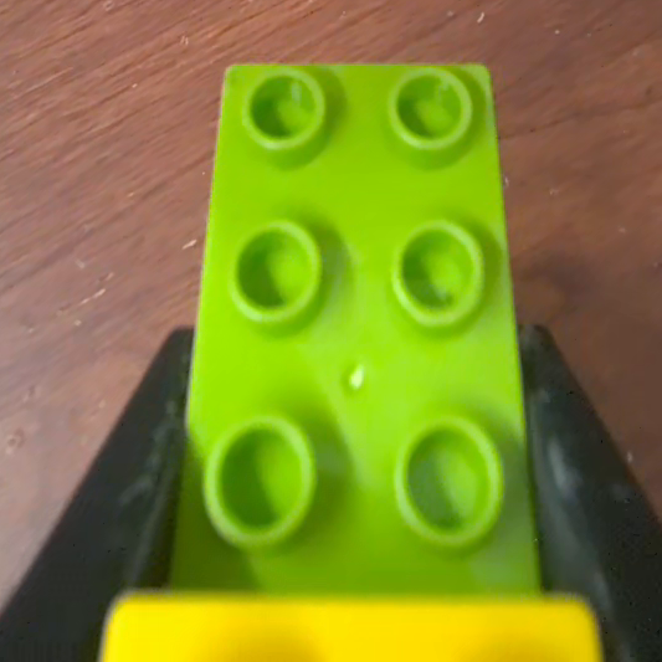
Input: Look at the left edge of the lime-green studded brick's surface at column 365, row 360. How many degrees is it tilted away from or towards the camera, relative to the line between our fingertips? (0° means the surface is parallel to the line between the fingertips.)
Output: 0°
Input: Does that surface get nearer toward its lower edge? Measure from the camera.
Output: yes
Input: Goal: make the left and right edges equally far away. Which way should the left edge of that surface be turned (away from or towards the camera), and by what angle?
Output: 0°
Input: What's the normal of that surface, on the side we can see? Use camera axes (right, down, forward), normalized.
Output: (-0.04, -0.23, -0.97)
